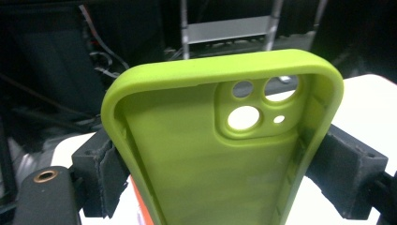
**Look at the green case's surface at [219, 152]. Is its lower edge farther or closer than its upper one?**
farther

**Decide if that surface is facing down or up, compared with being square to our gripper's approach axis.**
down

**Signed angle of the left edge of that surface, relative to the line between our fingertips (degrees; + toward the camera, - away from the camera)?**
4

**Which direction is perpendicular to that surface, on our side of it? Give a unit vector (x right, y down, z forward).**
(0.06, 0.54, -0.84)

